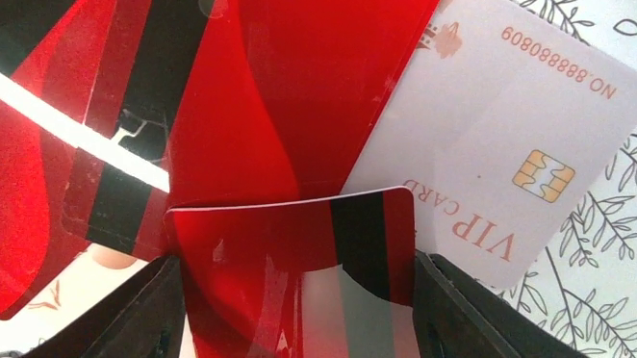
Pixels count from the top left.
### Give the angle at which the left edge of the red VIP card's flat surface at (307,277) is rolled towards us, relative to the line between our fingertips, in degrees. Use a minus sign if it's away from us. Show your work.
Normal (right, down, forward): [0.05, 0.34, -0.94]
Line between the fingertips: [1.00, -0.01, 0.02]
Result: 1

